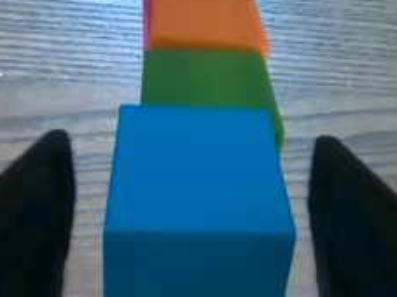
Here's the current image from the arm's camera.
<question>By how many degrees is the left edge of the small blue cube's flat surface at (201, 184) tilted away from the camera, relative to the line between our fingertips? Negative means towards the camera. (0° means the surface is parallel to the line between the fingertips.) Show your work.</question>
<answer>Normal (right, down, forward): [0.06, -0.68, -0.73]
Line between the fingertips: [1.00, 0.02, -0.06]
Result: -6</answer>
